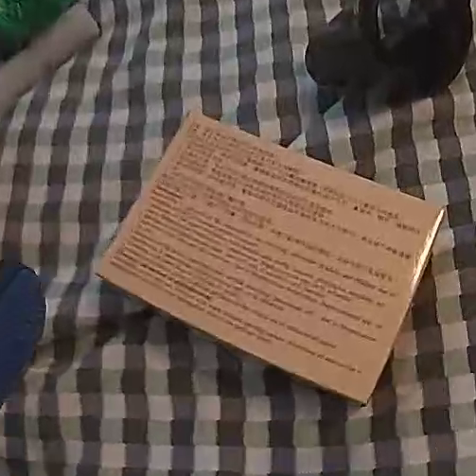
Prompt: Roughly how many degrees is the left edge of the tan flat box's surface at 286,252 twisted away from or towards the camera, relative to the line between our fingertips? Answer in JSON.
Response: {"direction": "away", "degrees": 4}

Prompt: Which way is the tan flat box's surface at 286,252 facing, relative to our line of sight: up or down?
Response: up

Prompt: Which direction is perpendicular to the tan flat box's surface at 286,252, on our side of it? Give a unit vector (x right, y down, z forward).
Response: x=-0.16, y=-0.30, z=-0.94

